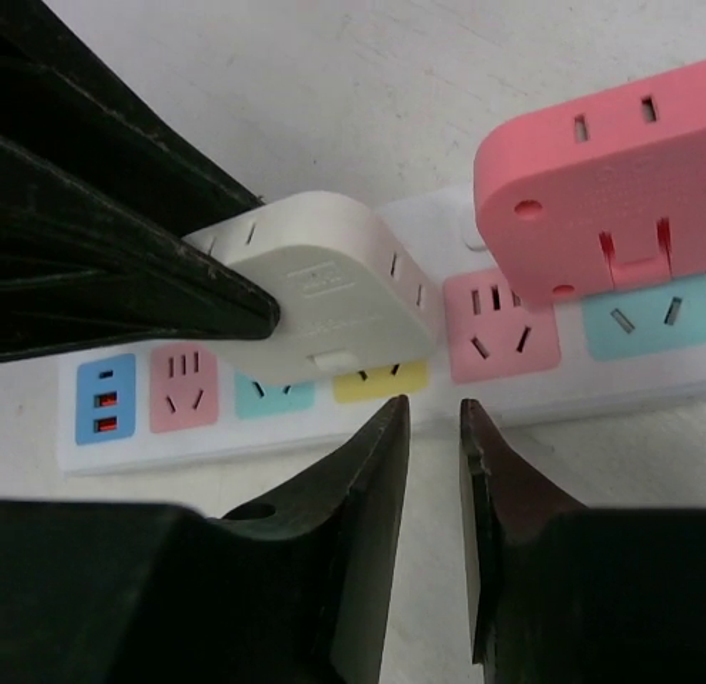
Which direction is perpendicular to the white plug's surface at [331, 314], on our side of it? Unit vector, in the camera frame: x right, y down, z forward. [-0.09, 0.86, -0.51]
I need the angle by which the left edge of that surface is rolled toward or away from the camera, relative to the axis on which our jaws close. toward the camera by 1°
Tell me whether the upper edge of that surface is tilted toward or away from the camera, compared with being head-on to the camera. toward the camera
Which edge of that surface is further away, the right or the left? the left edge
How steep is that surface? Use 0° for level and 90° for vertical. 72°
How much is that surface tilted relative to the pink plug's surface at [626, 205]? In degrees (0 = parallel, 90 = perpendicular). 5°
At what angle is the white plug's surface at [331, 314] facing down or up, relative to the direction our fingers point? down by 9°
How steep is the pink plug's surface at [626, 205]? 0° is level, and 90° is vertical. 76°
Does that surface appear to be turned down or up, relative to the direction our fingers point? down
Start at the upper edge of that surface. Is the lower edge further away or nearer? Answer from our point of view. further away
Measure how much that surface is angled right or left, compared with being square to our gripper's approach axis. right by 1°
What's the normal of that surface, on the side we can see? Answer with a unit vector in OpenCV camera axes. [-0.07, 0.90, -0.43]
